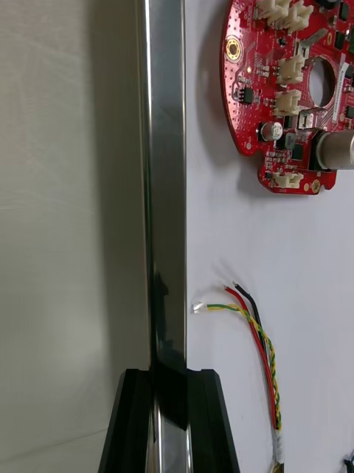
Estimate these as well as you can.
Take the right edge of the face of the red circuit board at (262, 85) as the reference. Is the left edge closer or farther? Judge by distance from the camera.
Closer
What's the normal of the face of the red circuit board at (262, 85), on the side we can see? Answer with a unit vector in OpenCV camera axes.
(0.42, 0.19, -0.89)
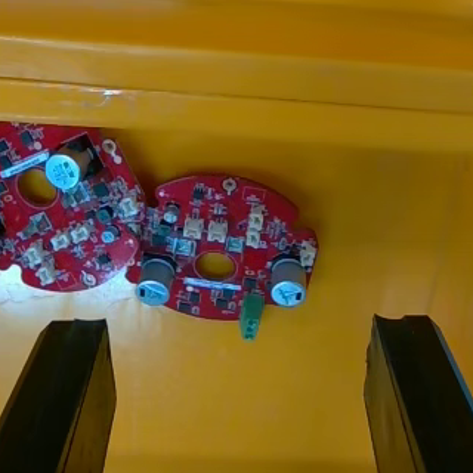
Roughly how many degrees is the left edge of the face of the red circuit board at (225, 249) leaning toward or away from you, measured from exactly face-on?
5° away
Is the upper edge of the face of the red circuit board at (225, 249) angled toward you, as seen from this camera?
Yes
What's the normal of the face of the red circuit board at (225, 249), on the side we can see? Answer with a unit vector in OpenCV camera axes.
(-0.05, 0.68, -0.73)
